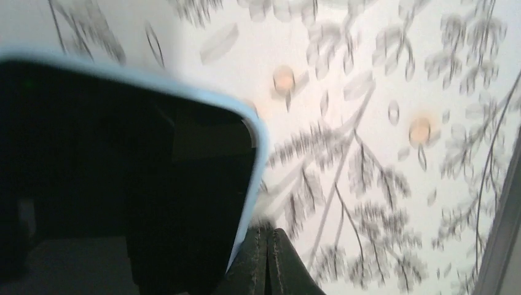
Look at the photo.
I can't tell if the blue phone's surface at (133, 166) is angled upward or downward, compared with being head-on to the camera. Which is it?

Down.

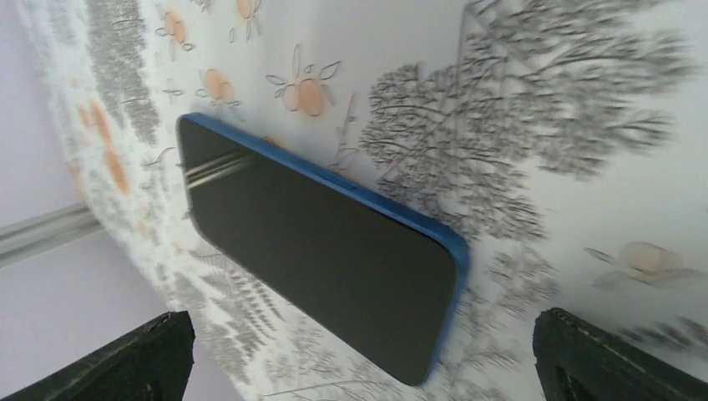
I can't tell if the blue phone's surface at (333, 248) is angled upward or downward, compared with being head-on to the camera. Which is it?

Down.

